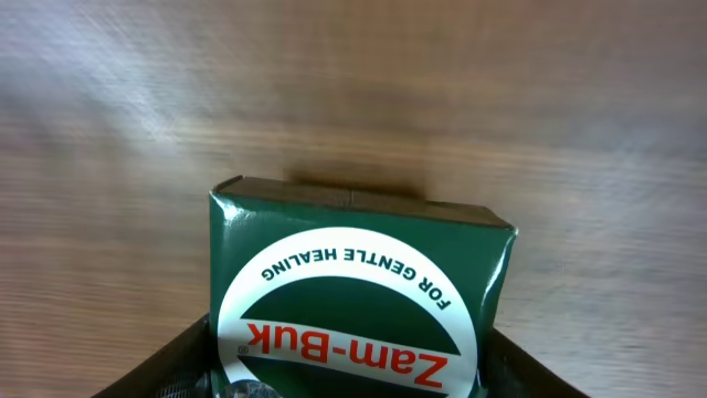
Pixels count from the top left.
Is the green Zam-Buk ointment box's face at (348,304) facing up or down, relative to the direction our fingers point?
Up
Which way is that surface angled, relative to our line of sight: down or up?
Down
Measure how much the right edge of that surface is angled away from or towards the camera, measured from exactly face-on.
4° towards
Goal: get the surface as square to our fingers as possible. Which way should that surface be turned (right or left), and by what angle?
Turn it 3° right
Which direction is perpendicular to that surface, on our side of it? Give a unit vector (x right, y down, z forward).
x=-0.05, y=0.17, z=-0.98
